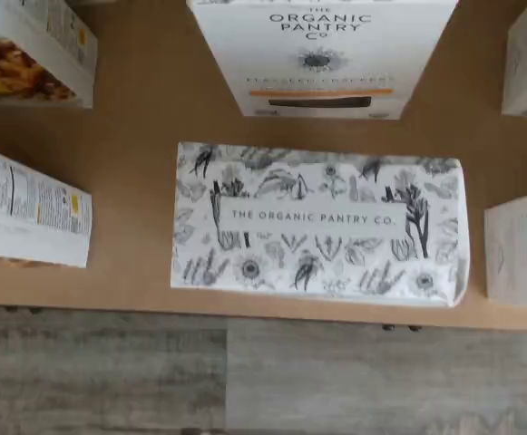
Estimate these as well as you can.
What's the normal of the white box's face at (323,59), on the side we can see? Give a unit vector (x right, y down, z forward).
(-0.04, 0.99, -0.12)
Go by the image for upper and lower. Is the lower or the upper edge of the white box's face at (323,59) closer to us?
The upper edge
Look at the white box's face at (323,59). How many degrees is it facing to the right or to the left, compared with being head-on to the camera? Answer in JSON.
{"direction": "left", "degrees": 1}
